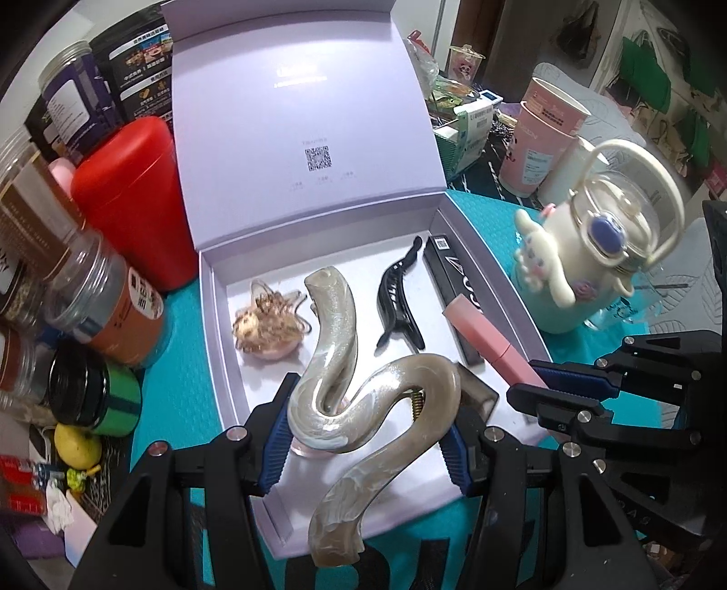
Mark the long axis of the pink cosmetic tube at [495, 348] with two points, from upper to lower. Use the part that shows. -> [449, 303] and [539, 394]
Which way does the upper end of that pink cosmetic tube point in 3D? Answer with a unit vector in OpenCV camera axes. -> [-0.67, -0.66, 0.34]
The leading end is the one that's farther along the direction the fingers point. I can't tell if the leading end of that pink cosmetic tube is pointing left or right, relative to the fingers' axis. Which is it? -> left
